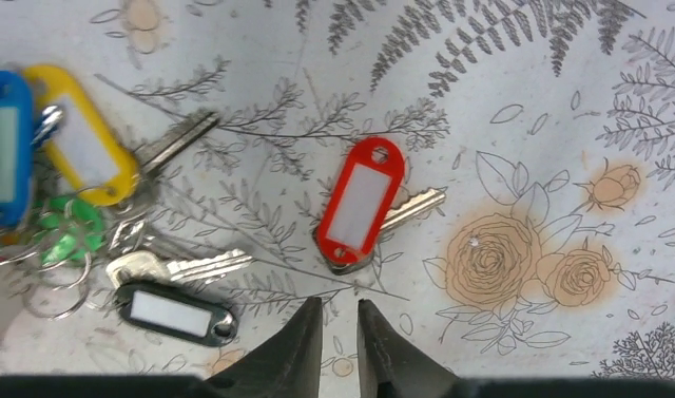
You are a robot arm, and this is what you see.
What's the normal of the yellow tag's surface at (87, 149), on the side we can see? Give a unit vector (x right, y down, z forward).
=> [-0.01, 0.13, -0.99]
